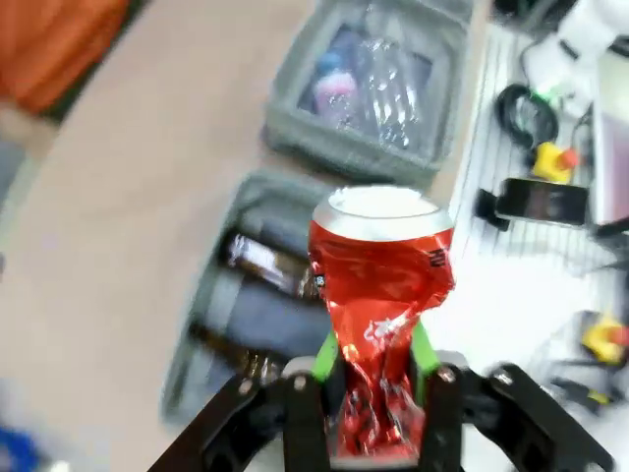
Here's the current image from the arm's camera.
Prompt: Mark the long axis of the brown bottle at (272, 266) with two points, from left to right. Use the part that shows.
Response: (223, 242) and (321, 290)

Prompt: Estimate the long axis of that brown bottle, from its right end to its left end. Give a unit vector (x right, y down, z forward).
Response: [-0.90, -0.44, 0.00]

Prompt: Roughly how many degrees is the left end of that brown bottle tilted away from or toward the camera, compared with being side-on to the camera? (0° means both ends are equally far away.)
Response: Away by 4°.

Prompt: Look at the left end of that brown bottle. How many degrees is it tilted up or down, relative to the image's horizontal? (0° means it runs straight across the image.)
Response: Up by 26°.

